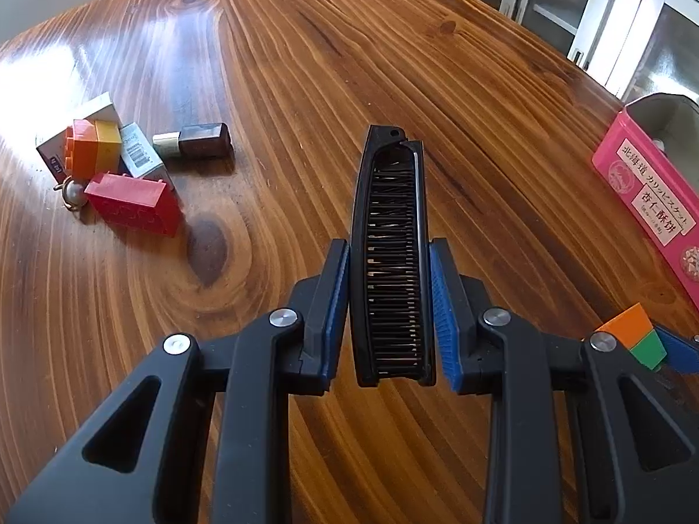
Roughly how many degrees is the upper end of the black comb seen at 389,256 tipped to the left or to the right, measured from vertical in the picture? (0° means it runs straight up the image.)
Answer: 0 degrees.
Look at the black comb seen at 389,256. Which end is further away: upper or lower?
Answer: Upper.
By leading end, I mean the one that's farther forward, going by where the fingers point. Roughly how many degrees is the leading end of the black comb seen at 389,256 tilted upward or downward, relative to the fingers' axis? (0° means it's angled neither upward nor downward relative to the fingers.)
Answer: 36 degrees up.
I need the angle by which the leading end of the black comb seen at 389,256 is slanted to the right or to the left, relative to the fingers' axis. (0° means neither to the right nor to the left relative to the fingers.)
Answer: 0 degrees.
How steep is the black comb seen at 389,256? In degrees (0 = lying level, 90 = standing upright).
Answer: 6 degrees.
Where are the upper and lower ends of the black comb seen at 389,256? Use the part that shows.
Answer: 388,124 and 390,386
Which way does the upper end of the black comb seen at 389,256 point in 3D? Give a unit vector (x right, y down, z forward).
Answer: [0.05, -0.93, 0.37]
